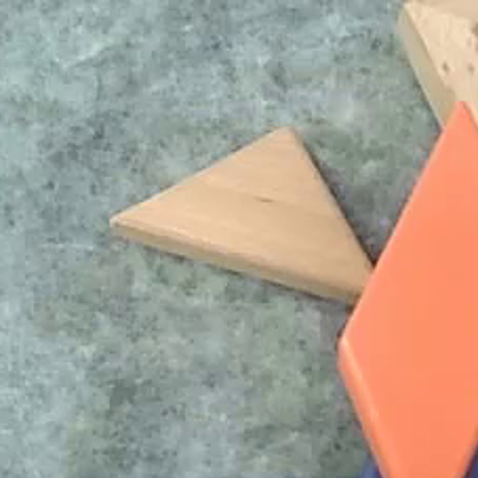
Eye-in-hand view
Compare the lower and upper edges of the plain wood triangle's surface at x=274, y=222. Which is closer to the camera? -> The lower edge.
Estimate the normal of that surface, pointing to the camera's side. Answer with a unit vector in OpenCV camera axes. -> x=-0.01, y=-0.36, z=-0.93
